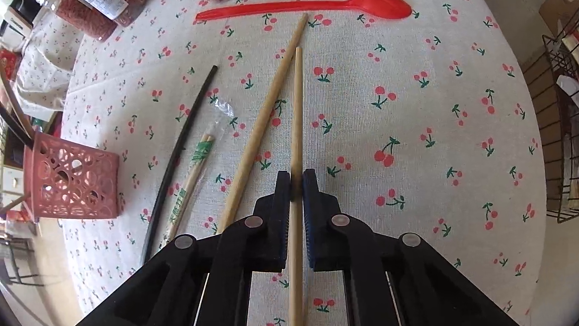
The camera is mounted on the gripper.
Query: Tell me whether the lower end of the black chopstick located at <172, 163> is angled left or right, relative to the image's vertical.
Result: Left
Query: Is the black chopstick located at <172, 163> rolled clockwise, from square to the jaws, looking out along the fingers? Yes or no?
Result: Yes
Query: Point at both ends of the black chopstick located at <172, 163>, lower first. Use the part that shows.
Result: <144, 265> and <216, 65>
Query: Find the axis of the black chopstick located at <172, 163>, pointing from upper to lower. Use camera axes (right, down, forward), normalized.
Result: x=-0.39, y=0.92, z=0.03
